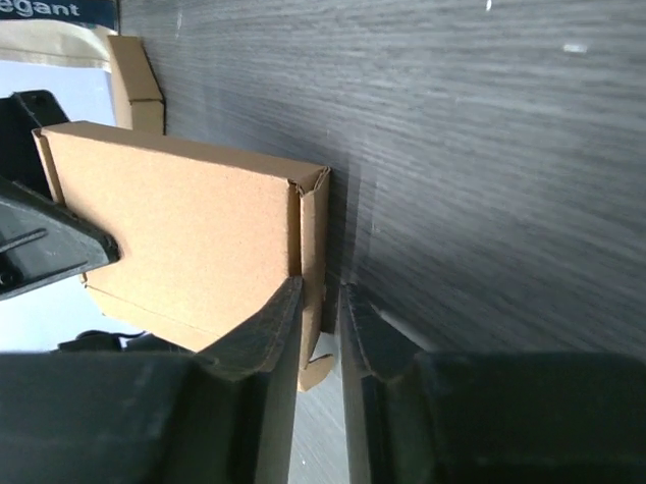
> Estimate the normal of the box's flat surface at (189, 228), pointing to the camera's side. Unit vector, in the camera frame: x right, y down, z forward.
(-0.42, 0.42, -0.80)
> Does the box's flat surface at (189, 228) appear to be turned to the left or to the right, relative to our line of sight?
Left.
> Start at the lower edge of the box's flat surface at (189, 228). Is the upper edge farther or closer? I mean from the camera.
Closer.
